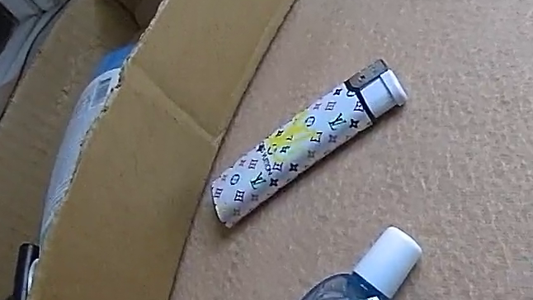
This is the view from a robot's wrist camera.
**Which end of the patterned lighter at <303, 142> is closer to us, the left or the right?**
right

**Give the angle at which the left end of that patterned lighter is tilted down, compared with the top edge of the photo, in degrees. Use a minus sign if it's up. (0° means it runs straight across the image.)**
36

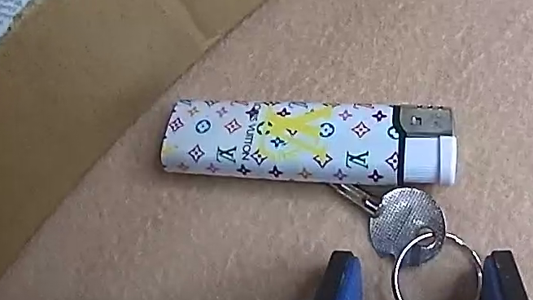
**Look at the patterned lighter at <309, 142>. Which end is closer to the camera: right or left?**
right

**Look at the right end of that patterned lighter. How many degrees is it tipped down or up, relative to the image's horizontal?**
3 degrees down

